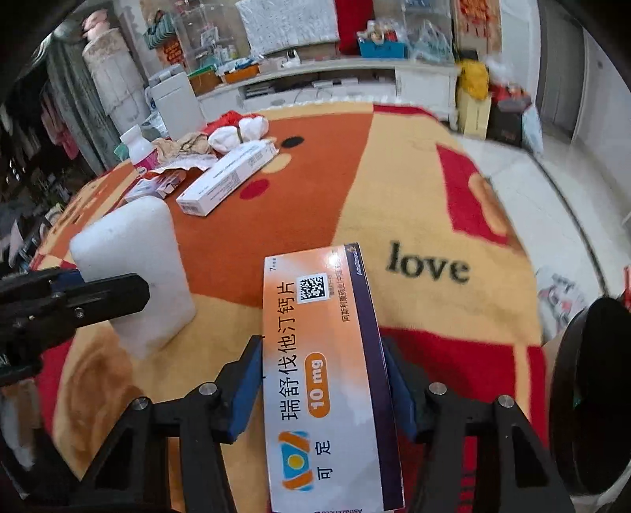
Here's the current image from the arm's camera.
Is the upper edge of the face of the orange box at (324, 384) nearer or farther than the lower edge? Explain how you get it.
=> Normal (right, down, forward): [-0.18, -0.63, -0.75]
Result: Farther
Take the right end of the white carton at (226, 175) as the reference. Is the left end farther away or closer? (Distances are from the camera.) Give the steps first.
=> Ends: left (185, 213); right (271, 141)
Axis, right to left (right, down, forward): [-0.47, 0.72, -0.51]
Result: Closer
